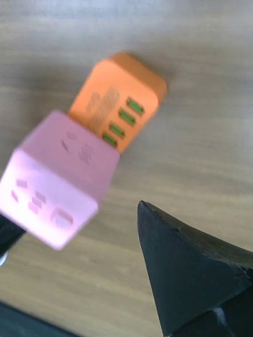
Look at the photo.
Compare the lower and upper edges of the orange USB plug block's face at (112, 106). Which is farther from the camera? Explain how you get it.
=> Normal (right, down, forward): x=-0.23, y=0.45, z=-0.86
Result: lower
